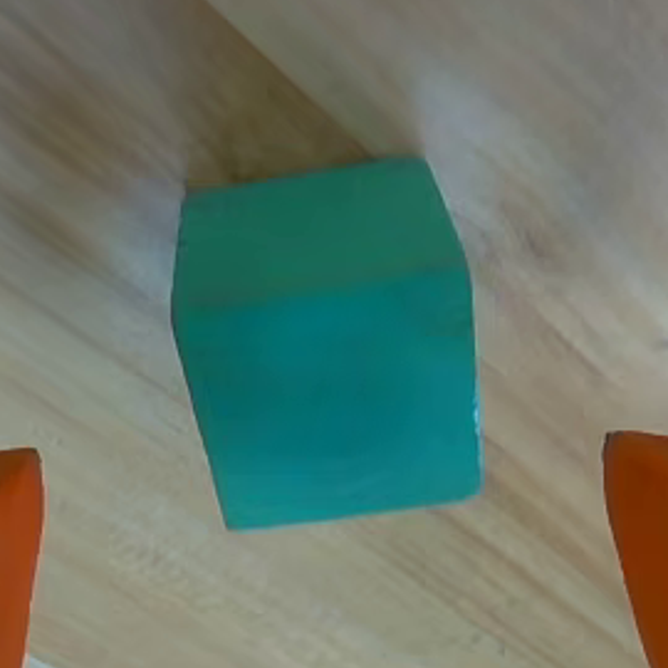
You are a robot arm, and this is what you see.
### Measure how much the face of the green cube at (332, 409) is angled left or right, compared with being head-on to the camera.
right by 5 deg

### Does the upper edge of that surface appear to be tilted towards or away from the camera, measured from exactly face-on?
towards the camera

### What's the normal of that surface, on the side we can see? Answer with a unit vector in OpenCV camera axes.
[0.07, 0.51, -0.86]

